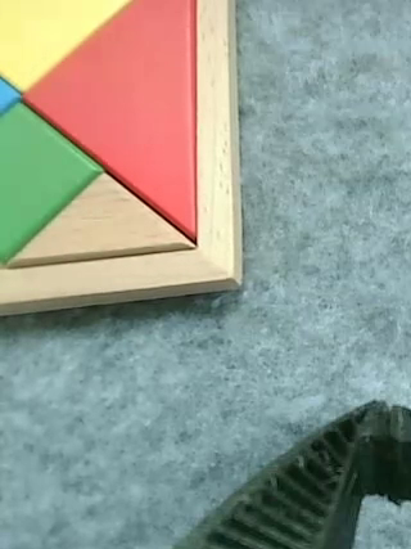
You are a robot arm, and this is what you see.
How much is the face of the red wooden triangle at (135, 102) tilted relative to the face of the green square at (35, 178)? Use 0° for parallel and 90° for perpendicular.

2°

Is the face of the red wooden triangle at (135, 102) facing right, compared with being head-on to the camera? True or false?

false

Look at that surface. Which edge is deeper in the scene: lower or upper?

upper

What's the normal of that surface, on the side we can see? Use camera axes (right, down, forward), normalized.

(-0.29, -0.33, -0.90)

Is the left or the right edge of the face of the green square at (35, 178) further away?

left

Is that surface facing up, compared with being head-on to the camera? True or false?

true

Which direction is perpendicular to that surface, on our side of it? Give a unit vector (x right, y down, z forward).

(-0.32, -0.32, -0.89)

